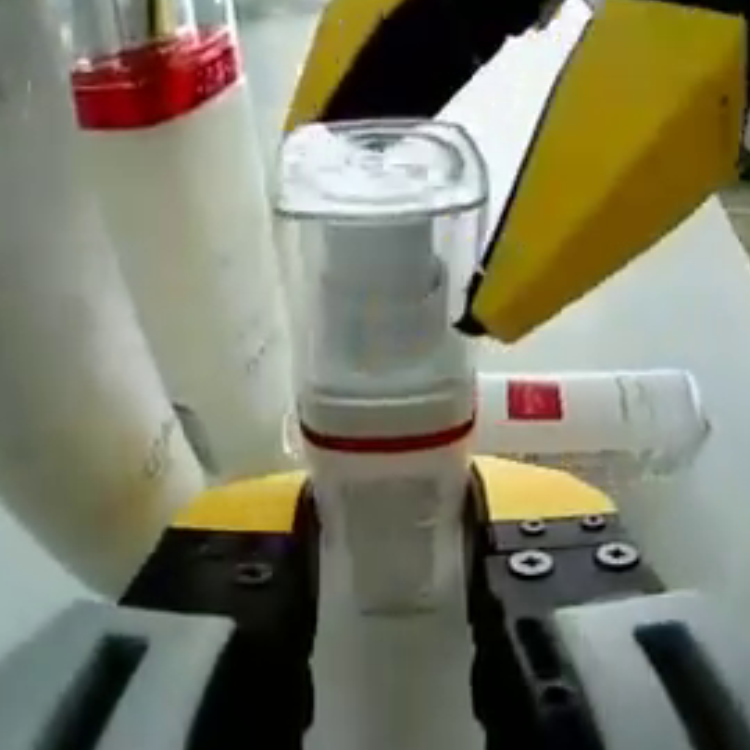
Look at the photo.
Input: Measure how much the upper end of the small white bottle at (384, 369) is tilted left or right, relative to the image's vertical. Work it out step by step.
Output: Ends: upper (372, 123); lower (397, 611)
Result: 3° left
